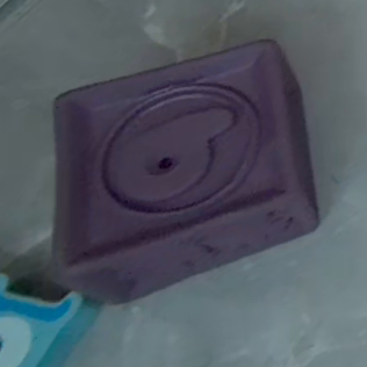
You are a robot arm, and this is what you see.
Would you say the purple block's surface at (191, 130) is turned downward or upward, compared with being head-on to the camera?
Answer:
Upward.
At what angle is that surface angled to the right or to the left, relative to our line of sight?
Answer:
To the left by 11°.
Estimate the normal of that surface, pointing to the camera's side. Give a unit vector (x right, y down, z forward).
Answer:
x=-0.18, y=-0.24, z=-0.96
